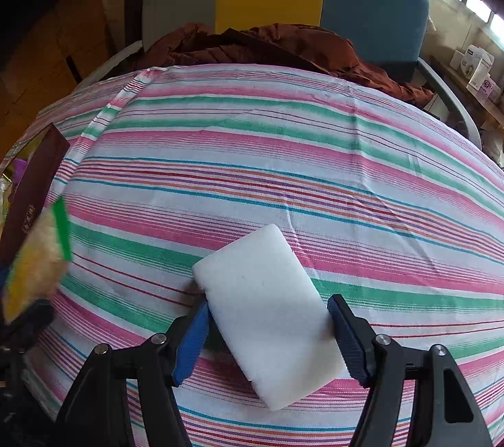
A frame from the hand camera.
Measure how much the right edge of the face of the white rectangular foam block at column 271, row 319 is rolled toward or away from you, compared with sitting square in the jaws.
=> 0 degrees
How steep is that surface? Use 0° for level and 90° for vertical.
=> 3 degrees
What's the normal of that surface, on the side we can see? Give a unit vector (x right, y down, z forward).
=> x=-0.08, y=-0.38, z=-0.92
